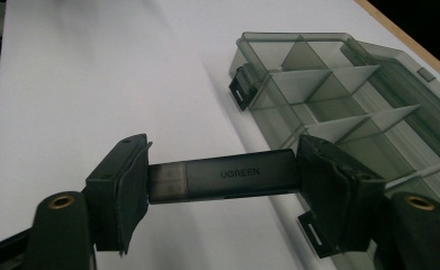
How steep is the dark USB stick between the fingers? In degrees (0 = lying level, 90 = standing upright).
16 deg.
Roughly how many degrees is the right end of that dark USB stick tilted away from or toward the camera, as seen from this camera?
Away by 5 deg.
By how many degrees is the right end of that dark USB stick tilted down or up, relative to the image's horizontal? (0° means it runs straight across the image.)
Up by 5 deg.
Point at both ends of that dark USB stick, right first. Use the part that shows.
(297, 171) and (148, 185)
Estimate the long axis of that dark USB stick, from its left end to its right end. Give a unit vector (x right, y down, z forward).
(0.99, -0.09, 0.09)
